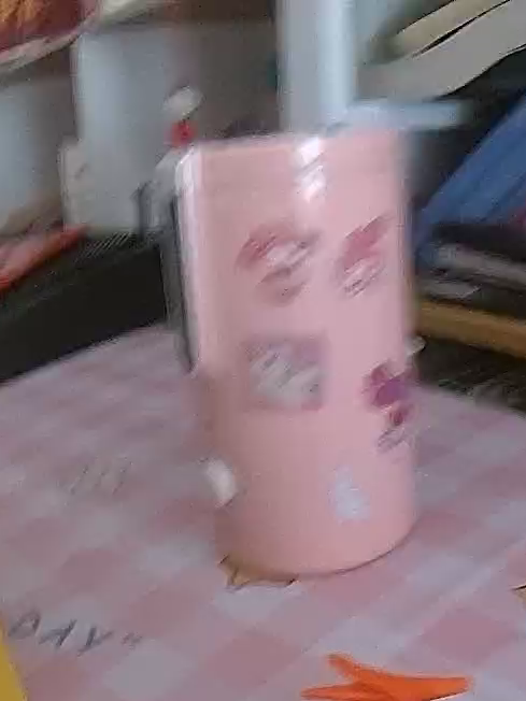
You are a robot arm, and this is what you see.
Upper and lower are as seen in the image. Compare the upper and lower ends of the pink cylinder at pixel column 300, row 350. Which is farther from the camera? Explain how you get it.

Ends: upper column 278, row 132; lower column 330, row 571
Axis, lower to upper (right, down, forward): (-0.15, -0.95, -0.27)
Result: lower

